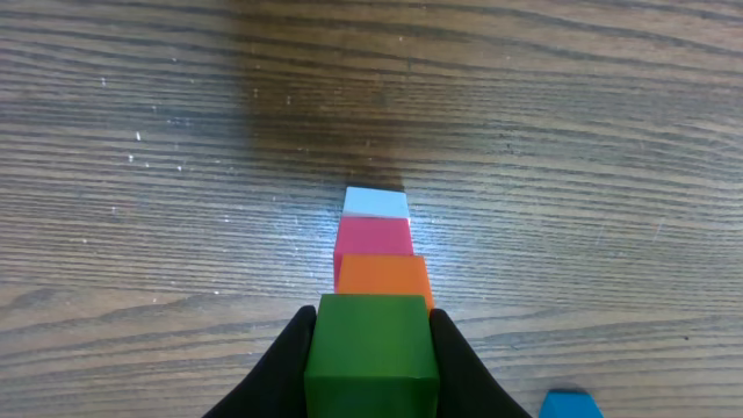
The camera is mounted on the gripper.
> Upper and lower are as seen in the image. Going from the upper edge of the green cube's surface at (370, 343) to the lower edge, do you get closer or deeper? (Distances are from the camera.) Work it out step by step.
Normal (right, down, forward): (0.01, -0.85, -0.53)
Result: Closer.
